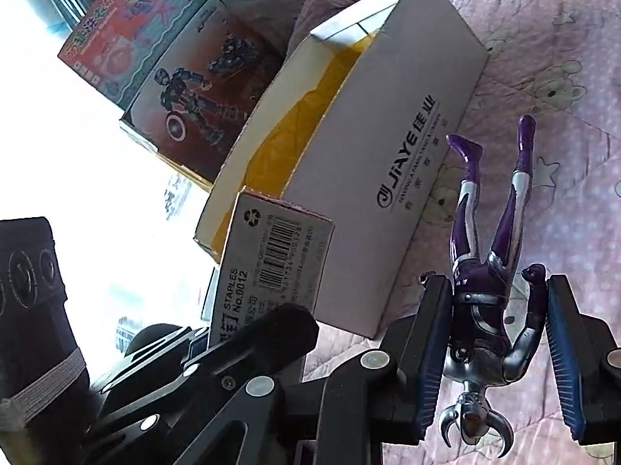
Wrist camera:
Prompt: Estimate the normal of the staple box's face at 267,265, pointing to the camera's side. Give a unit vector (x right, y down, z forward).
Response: (0.19, 0.12, -0.98)

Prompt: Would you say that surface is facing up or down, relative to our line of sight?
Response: down

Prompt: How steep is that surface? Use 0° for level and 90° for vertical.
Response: 76°

